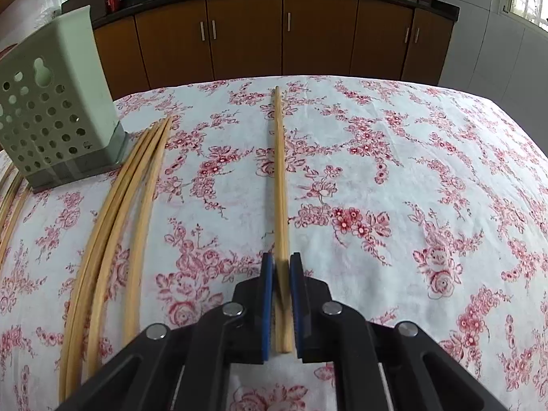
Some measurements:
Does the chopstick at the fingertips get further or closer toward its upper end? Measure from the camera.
further
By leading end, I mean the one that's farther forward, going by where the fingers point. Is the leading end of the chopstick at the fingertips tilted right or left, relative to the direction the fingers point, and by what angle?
left by 1 degree
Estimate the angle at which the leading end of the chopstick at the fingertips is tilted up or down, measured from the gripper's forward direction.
up by 35 degrees
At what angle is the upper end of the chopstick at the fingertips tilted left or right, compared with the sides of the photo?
left by 1 degree
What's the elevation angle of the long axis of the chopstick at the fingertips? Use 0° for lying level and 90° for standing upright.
0 degrees
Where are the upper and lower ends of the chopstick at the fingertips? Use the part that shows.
278,86 and 284,352
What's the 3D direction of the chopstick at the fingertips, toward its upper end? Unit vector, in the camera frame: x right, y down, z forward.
x=0.00, y=-0.77, z=0.64
